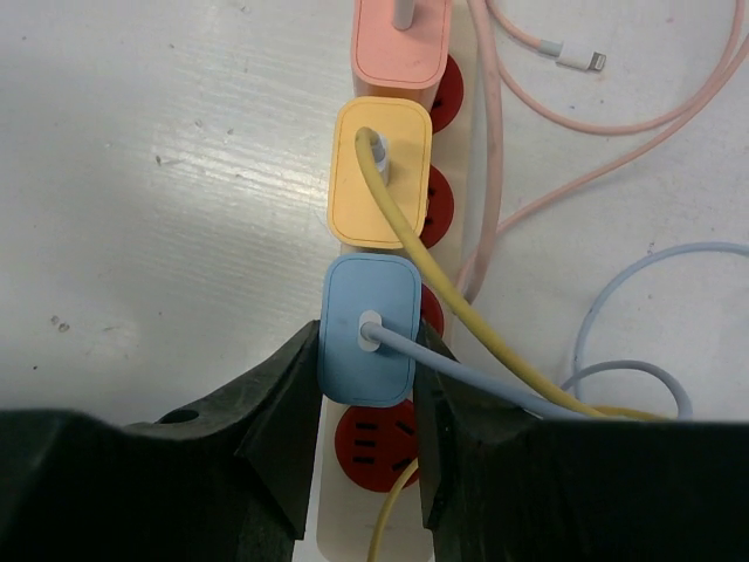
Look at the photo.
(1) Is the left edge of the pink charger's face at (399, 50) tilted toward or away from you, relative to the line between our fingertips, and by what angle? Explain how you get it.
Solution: Normal (right, down, forward): x=-0.02, y=0.02, z=-1.00
Line between the fingertips: x=1.00, y=0.00, z=-0.03
Result: toward by 1°
